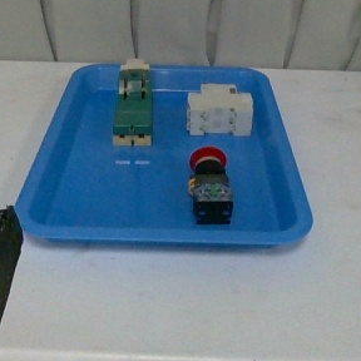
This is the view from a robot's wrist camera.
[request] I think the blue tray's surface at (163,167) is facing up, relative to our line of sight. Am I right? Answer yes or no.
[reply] Yes.
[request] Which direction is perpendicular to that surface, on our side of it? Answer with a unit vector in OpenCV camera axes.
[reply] x=0.02, y=-0.77, z=-0.64
